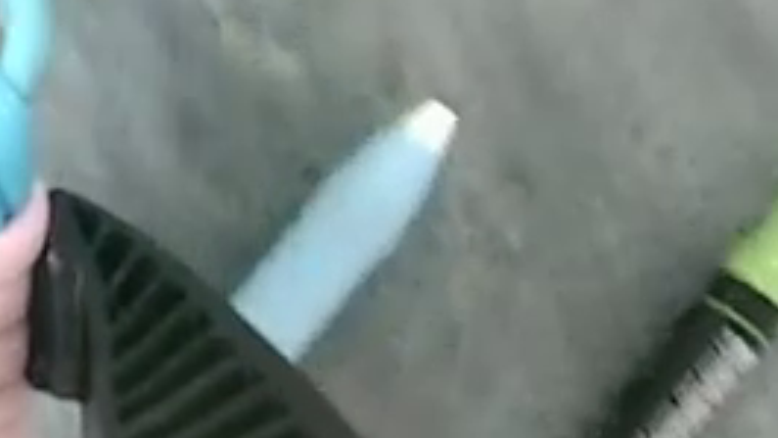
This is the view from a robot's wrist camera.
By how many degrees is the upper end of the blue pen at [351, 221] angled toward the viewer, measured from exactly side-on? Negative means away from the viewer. -4
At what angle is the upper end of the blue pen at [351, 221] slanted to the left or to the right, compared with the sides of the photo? 38 degrees to the right
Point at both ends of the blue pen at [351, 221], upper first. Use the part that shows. [443, 105] and [260, 335]
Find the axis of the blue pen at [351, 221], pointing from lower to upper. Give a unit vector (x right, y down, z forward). (0.61, -0.78, 0.09)
